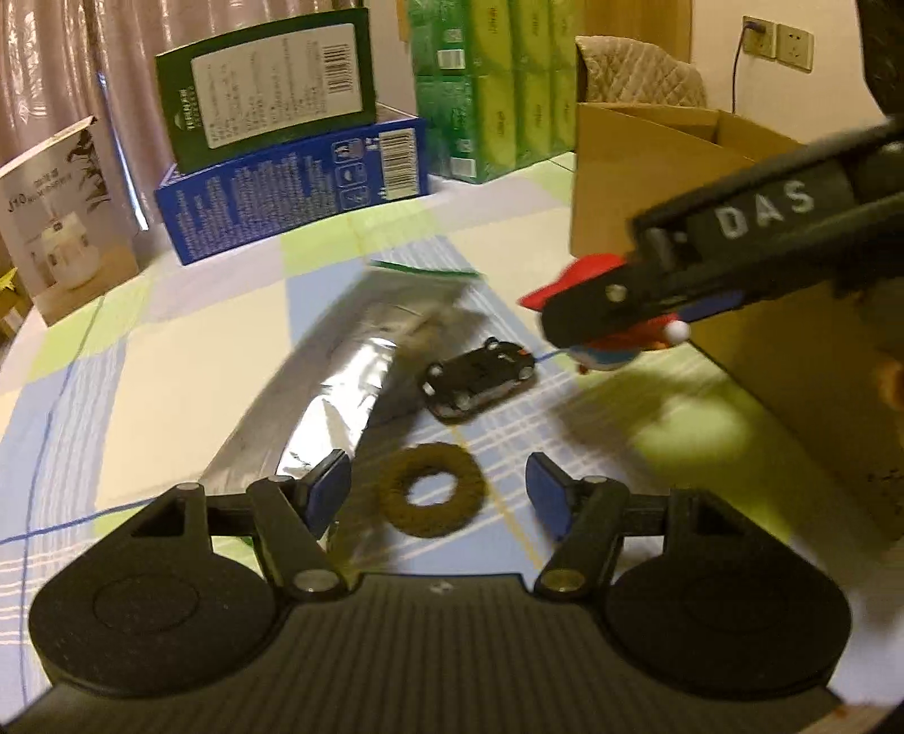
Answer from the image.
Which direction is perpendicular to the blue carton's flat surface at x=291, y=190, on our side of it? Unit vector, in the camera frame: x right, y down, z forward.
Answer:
[0.42, 0.61, -0.67]
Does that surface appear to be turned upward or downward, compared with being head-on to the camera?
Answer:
downward
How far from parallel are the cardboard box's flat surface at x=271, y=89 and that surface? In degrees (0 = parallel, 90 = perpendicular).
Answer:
2°
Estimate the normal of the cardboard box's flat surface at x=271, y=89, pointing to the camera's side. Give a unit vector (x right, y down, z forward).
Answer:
[0.42, 0.63, -0.65]
